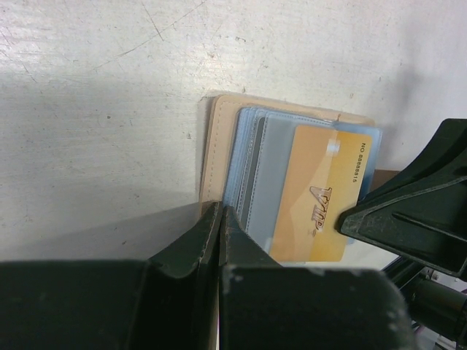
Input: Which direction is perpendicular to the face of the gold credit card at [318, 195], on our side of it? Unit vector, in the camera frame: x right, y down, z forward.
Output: (0.36, 0.22, -0.91)
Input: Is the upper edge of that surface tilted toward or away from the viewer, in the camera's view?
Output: Toward.
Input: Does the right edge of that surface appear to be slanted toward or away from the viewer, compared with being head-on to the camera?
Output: Away.
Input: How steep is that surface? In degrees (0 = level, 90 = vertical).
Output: 18°.
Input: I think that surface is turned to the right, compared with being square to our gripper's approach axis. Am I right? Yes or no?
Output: Yes.
